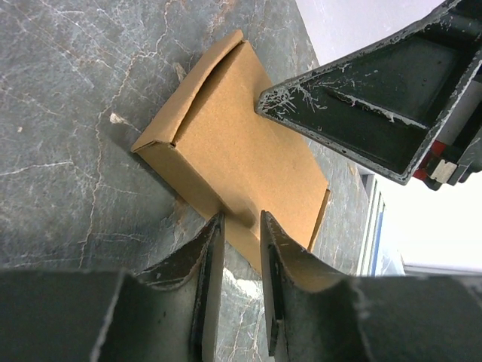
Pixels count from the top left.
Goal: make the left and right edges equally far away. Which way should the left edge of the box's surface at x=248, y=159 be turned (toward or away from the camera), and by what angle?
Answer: Turn it away from the camera by 52°.
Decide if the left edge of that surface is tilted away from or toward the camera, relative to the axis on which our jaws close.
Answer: Toward.
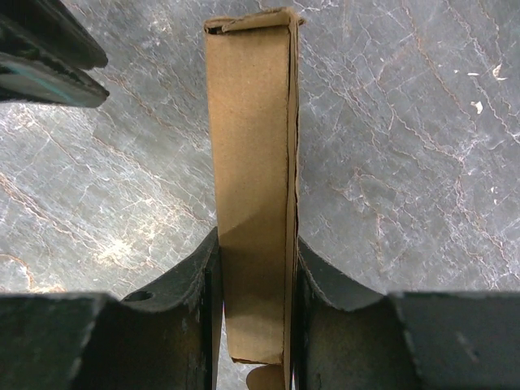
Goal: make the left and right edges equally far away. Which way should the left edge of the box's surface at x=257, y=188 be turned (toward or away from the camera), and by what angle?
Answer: Turn it toward the camera by 13°.
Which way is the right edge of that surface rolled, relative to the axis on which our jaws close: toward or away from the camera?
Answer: Toward.
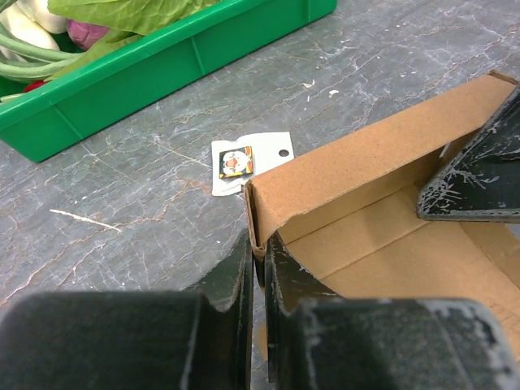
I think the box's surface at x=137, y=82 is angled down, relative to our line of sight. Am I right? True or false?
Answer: True.
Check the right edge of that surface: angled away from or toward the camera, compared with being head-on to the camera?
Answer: Away.
